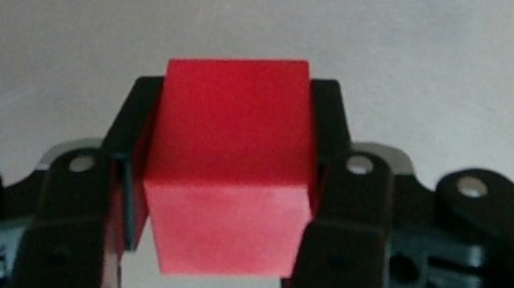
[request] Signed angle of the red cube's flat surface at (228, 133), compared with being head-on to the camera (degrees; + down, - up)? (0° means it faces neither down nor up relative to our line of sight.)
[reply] -39
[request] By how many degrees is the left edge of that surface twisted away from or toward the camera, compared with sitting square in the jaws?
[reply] toward by 1°
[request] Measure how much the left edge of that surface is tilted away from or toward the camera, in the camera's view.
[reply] away by 4°
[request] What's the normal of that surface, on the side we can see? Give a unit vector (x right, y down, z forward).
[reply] (-0.03, -0.62, -0.79)
